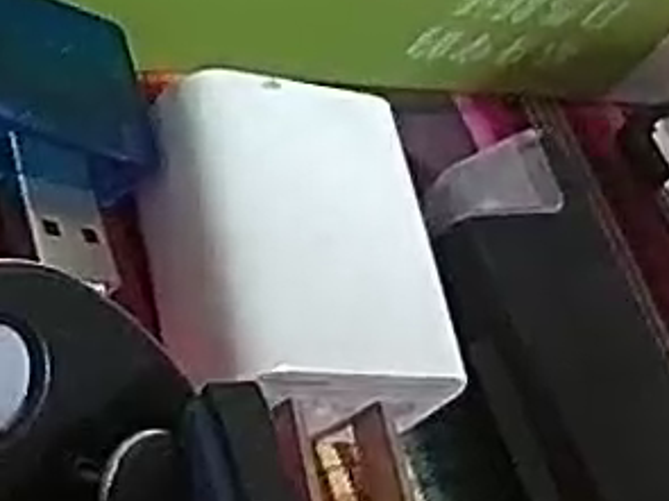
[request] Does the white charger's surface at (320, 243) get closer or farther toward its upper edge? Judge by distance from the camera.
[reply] Farther
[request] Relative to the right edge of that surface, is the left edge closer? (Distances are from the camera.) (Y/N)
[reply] Y
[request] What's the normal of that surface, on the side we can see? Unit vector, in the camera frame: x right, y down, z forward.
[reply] x=0.54, y=-0.47, z=-0.70
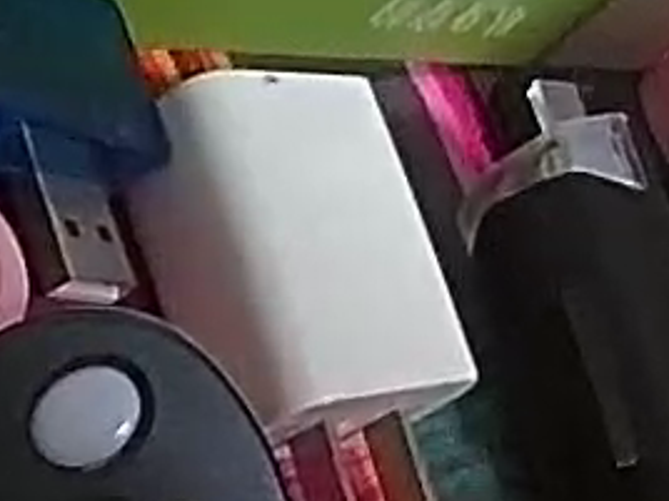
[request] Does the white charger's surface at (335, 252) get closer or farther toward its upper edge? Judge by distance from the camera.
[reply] Farther
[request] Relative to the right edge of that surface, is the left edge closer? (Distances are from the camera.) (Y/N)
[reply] Y
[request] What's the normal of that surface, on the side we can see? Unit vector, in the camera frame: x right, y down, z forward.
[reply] x=0.65, y=-0.44, z=-0.62
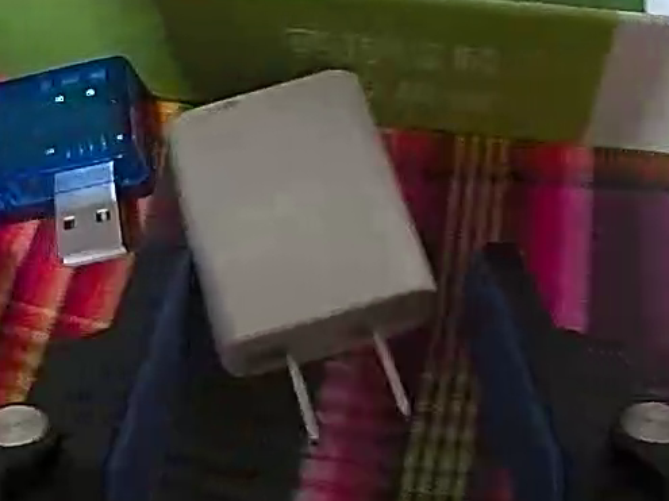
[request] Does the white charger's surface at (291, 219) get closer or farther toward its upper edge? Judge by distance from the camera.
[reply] Farther
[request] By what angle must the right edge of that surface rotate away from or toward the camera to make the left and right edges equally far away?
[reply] Turn it 7° away from the camera
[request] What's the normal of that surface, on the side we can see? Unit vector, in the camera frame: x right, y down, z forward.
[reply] x=-0.07, y=-0.39, z=-0.92
